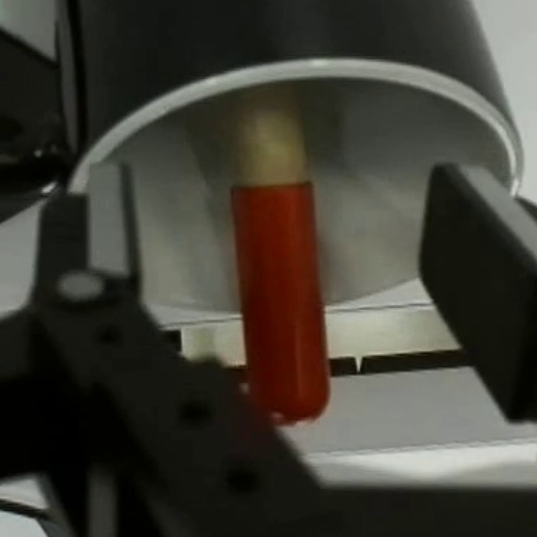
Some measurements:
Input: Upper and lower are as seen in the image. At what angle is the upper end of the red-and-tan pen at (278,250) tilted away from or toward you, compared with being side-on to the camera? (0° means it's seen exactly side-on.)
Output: 3 degrees toward
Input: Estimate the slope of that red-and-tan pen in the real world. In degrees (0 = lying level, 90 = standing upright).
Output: 56 degrees
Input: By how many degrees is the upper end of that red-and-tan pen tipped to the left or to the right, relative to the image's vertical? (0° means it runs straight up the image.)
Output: 6 degrees left
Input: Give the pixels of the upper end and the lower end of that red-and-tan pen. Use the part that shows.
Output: (262,87) and (294,422)
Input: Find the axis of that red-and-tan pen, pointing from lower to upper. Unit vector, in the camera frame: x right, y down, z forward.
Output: x=-0.08, y=-0.99, z=-0.07
